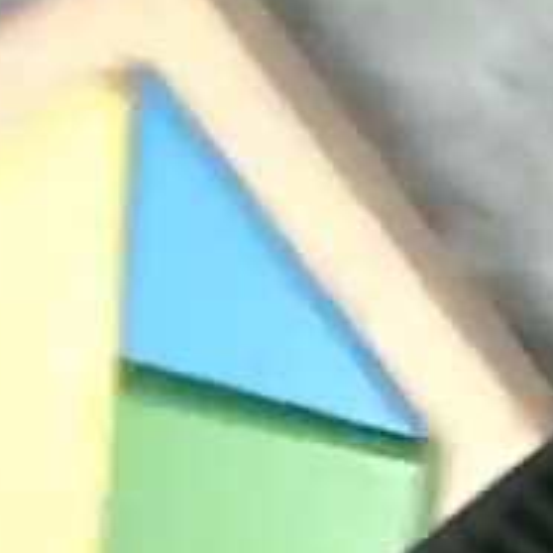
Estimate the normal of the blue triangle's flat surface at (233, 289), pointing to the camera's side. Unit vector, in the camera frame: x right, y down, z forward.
x=-0.40, y=0.43, z=-0.81

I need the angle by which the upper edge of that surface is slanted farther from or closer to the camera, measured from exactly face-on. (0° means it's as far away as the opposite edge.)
Closer to the camera by 29°.

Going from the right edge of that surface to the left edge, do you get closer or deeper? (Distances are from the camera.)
Deeper.

